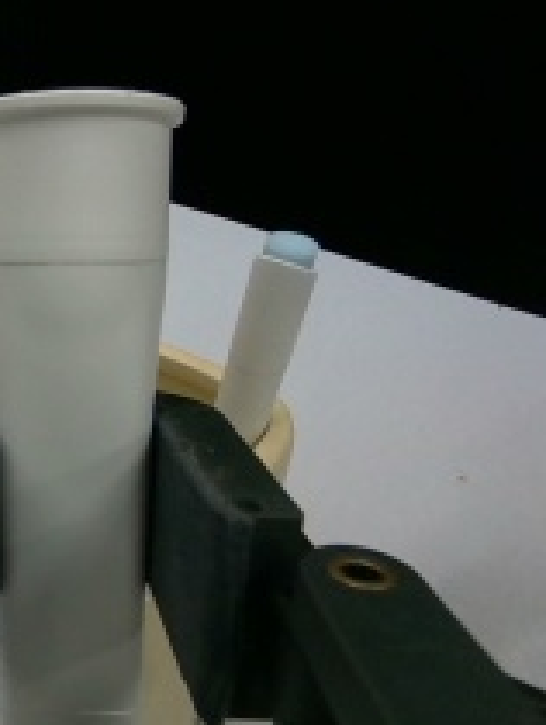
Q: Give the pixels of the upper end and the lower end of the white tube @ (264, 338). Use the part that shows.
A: (292, 232) and (236, 440)
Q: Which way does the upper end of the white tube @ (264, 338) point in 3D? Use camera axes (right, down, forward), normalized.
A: (0.22, -0.82, -0.53)
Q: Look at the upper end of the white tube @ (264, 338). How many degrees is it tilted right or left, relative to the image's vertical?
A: 15 deg right
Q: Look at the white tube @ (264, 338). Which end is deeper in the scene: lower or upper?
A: the lower end
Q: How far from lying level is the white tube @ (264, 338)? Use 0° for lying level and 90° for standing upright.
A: 87 deg
